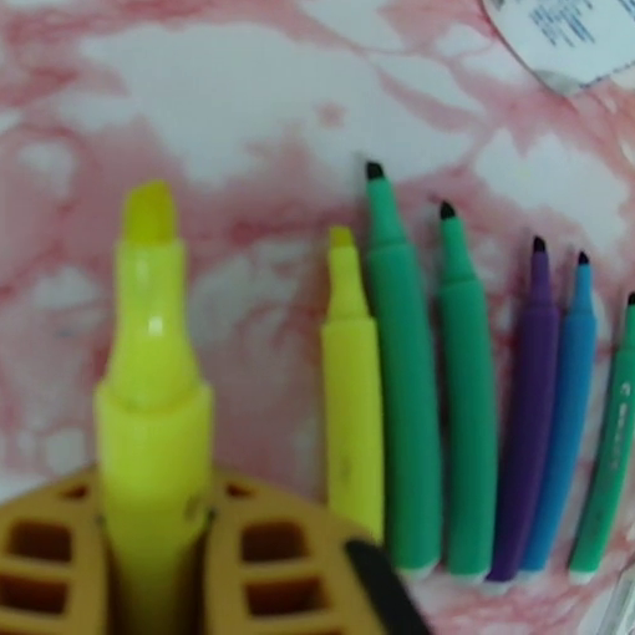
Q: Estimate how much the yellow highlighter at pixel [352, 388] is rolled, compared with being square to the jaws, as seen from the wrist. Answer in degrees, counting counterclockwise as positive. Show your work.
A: Ends: upper [336, 226]; lower [355, 546]
Axis, lower to upper (right, down, forward): x=-0.10, y=-0.99, z=0.12
Fingers: x=-0.25, y=-0.59, z=0.77
Result: 3
